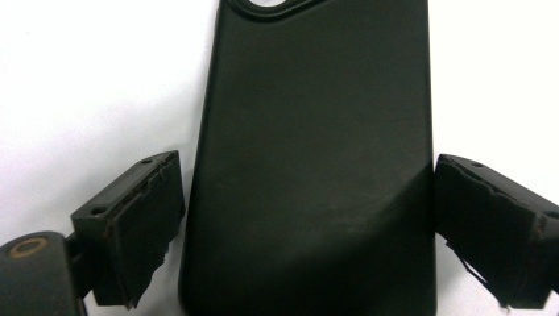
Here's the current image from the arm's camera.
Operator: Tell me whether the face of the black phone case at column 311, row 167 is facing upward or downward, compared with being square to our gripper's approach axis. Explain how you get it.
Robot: Normal (right, down, forward): x=0.02, y=-0.22, z=-0.98
Fingers: x=0.00, y=-0.30, z=0.95
Result: upward
